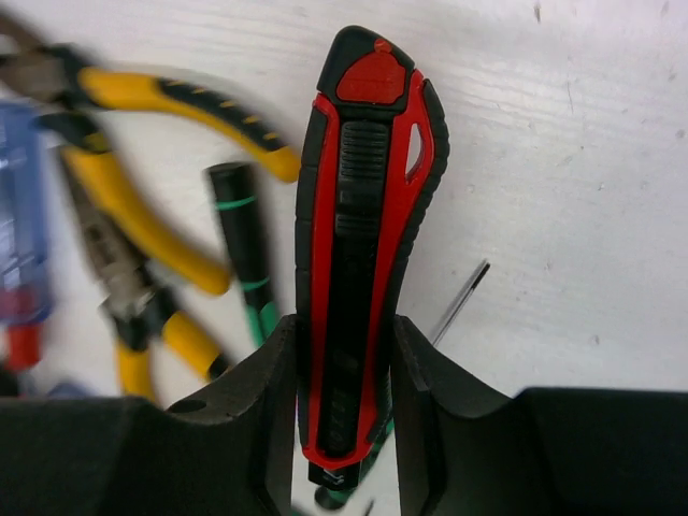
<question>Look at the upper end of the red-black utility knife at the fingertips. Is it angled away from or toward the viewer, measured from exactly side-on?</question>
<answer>toward</answer>
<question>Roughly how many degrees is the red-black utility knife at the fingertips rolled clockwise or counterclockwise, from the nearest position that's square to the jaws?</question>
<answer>6 degrees CW</answer>
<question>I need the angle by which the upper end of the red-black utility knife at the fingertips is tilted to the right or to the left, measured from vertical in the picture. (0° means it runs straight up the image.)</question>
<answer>6 degrees right</answer>
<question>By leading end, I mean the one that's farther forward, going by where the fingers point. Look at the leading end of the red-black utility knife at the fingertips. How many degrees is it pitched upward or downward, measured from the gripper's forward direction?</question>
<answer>64 degrees up</answer>
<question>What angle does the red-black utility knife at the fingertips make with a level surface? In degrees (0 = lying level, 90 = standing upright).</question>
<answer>1 degree</answer>
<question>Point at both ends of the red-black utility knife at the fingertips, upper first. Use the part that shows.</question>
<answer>(379, 28) and (332, 489)</answer>
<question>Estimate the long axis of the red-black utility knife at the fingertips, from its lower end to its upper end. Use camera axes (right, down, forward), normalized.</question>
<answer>[0.08, -0.93, -0.37]</answer>
